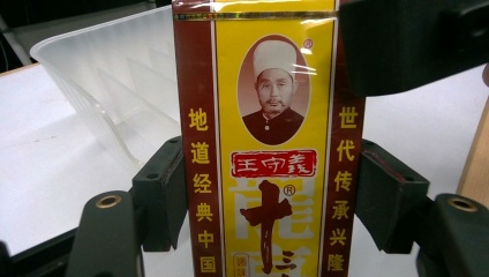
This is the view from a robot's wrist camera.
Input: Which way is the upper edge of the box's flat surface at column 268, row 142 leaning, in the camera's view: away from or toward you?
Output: toward
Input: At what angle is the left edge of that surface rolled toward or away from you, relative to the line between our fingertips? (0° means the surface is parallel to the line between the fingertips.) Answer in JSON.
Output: {"direction": "away", "degrees": 1}
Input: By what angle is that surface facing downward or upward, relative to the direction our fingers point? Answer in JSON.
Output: {"direction": "up", "degrees": 3}
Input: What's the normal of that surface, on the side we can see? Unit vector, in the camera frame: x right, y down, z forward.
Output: [-0.02, 0.26, -0.97]
